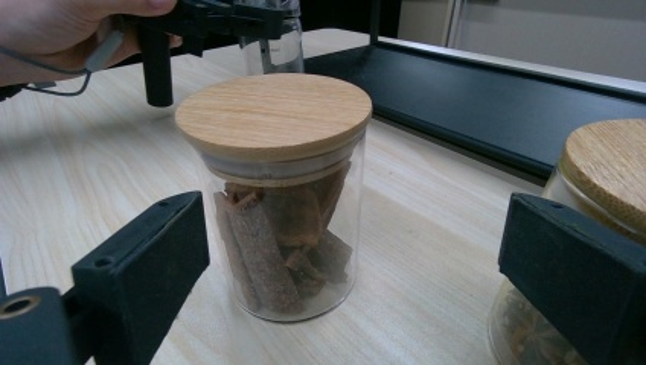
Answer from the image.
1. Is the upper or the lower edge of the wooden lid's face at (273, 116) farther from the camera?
The upper edge
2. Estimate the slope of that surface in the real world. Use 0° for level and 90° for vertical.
0 deg
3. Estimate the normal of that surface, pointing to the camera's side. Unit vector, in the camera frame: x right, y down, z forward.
x=-0.01, y=-0.82, z=-0.57
